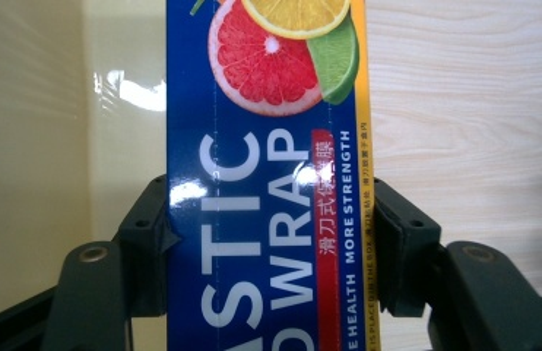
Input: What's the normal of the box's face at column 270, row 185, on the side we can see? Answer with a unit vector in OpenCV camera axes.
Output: (0.13, -0.08, -0.99)
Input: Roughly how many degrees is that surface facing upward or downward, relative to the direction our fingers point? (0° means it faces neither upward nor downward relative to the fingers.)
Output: 22° upward
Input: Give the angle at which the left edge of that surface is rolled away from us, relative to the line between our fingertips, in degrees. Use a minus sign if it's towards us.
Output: -1
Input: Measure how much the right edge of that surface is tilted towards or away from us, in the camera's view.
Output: 8° away from us
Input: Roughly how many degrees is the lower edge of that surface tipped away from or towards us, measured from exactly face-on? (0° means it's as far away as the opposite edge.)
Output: 3° towards us
